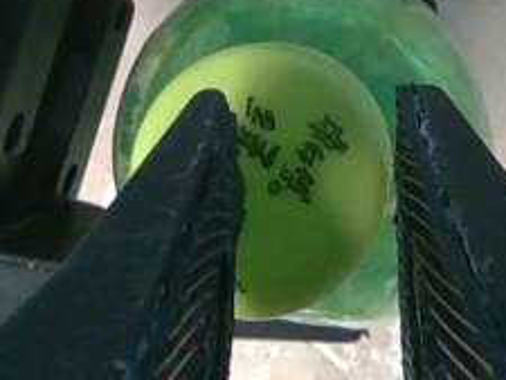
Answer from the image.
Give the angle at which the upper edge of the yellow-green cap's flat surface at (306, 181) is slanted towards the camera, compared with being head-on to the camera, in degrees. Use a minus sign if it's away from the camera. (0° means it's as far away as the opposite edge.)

8

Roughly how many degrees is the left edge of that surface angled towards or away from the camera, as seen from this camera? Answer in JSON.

{"direction": "away", "degrees": 1}

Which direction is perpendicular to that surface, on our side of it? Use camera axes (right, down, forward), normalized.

[-0.08, 0.14, -0.99]

